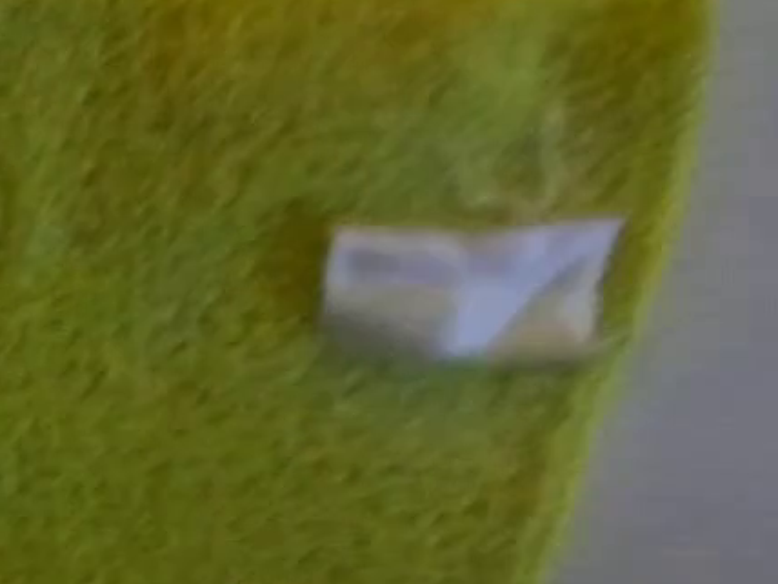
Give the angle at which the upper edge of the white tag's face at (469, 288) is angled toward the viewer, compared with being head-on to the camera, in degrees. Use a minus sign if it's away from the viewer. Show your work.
Normal (right, down, forward): [0.39, 0.25, -0.89]
Result: 16
